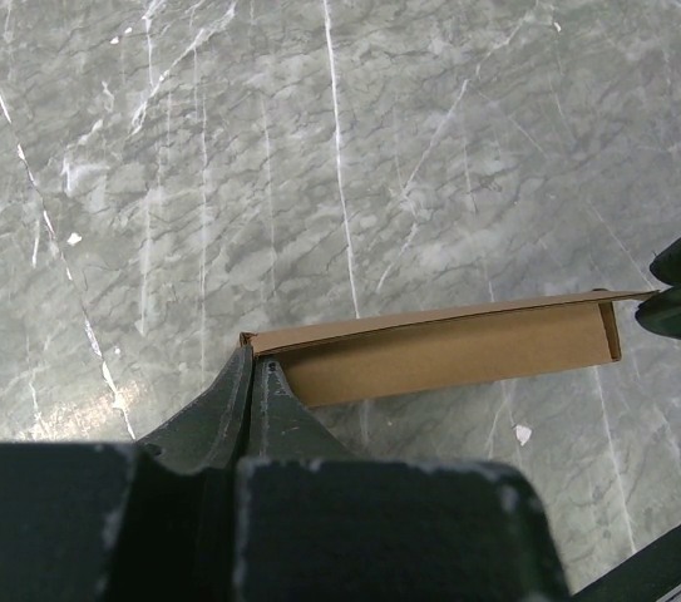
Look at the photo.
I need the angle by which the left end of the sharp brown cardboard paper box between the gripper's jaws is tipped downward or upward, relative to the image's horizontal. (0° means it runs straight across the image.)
8 deg down
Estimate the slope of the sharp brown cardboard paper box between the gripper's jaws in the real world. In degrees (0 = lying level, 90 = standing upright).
1 deg
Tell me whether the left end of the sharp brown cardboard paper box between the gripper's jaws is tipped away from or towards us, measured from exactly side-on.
Towards
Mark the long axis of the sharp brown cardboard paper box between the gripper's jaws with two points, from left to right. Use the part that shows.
[245, 377] and [658, 319]
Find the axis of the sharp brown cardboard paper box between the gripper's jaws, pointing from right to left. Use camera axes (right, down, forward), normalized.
[-0.95, 0.11, -0.29]
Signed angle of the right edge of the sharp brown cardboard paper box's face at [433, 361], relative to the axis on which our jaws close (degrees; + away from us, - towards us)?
11
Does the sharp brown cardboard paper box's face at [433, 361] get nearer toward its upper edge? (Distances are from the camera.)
Yes
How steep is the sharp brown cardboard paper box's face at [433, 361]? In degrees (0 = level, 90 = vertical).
28 deg
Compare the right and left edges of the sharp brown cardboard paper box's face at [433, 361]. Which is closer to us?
Left
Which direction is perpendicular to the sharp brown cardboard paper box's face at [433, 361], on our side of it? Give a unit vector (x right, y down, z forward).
[0.30, 0.21, -0.93]
